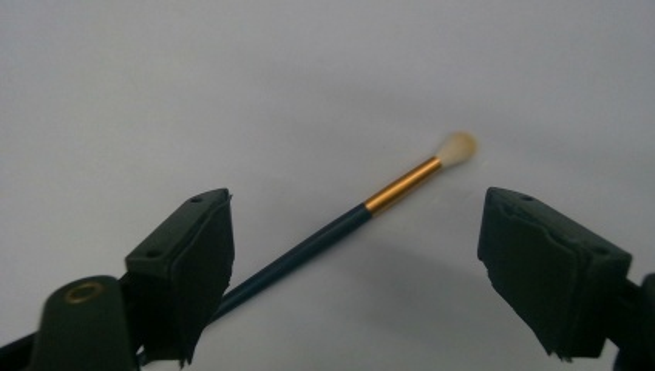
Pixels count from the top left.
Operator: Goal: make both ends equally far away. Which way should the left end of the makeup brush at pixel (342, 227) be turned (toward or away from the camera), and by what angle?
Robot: Turn it away from the camera by 5°.
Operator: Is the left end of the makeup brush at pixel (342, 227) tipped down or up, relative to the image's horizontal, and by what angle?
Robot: Down by 34°.
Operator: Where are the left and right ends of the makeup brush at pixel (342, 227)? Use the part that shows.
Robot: (207, 316) and (474, 139)
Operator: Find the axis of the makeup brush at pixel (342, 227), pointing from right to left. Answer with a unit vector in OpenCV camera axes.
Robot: x=-0.83, y=0.54, z=-0.10
